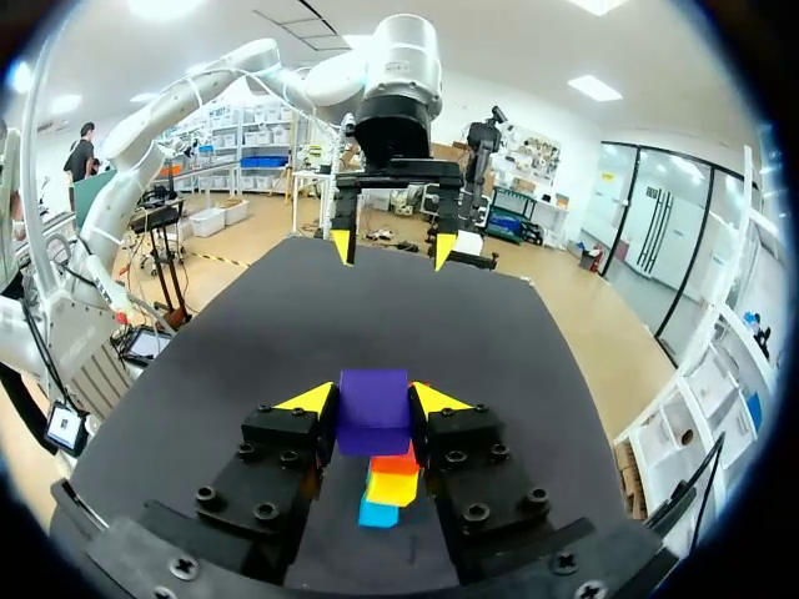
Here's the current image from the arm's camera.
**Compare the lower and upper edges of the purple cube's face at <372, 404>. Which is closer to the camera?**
The lower edge.

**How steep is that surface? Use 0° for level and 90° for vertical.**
9°.

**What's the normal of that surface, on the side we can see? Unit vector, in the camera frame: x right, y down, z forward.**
x=0.06, y=-0.77, z=-0.64

